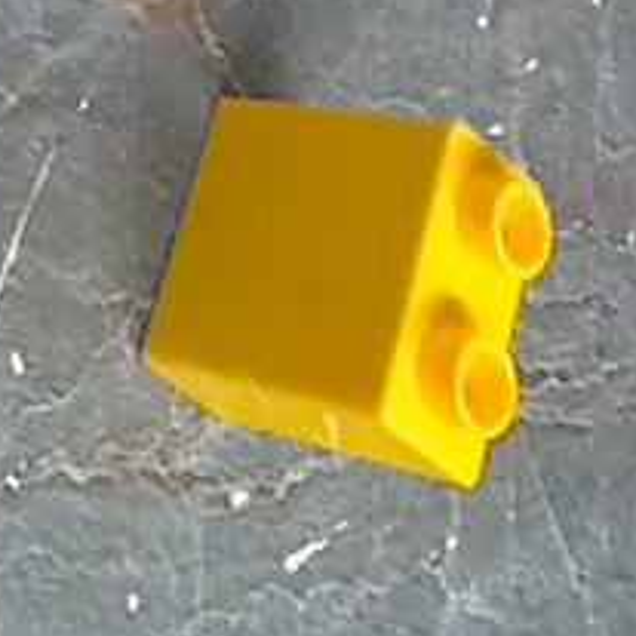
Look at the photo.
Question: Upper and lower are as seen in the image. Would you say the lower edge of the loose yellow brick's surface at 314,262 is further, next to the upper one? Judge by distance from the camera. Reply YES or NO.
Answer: NO

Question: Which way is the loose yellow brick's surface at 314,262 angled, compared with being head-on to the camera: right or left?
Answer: Left.

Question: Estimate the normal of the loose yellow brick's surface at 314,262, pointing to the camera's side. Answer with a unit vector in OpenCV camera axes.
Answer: (-0.64, -0.37, -0.67)

